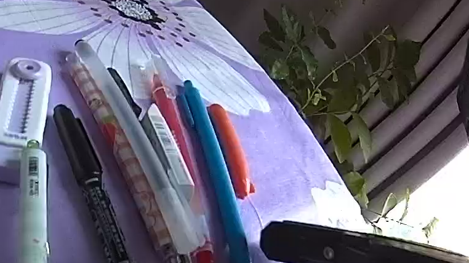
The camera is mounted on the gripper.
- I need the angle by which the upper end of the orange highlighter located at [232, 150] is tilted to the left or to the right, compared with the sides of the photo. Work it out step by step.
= Ends: upper [214, 103]; lower [248, 198]
Result: Left by 19°
